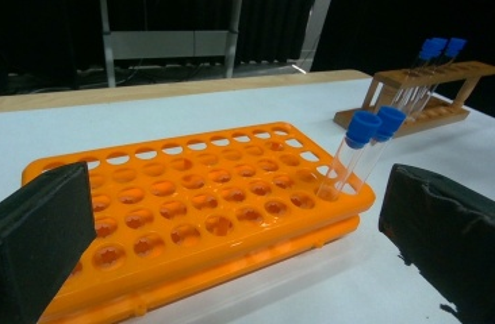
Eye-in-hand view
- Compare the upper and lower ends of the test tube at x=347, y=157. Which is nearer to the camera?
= Upper.
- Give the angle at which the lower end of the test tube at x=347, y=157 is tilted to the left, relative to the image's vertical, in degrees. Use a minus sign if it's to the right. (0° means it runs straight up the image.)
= 27
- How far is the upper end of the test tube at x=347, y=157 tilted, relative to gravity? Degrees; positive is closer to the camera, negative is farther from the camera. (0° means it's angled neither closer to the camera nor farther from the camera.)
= 6
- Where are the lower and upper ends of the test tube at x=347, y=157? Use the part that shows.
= x=325, y=200 and x=370, y=112
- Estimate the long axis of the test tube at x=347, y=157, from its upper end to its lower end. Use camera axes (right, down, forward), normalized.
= (-0.16, 0.74, 0.66)
